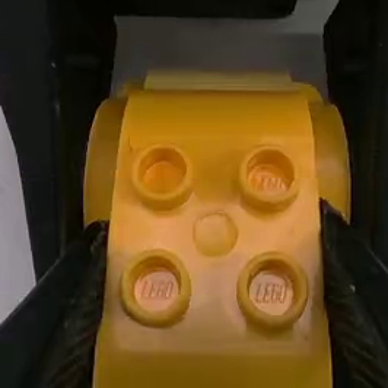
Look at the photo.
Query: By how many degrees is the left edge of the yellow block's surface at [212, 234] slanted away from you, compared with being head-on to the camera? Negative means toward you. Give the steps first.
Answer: Normal (right, down, forward): x=-0.04, y=-0.28, z=-0.96
Result: 1
